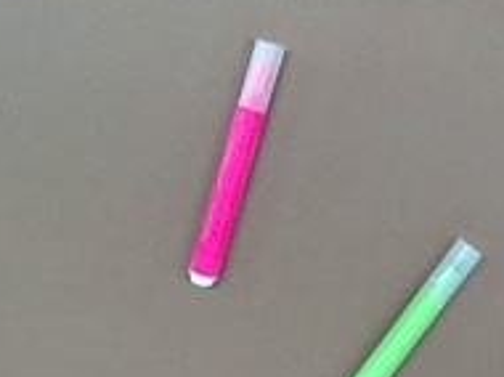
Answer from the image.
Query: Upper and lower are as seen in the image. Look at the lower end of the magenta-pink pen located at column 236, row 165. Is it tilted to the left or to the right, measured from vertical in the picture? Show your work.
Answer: Ends: lower column 201, row 286; upper column 271, row 42
Result: to the left
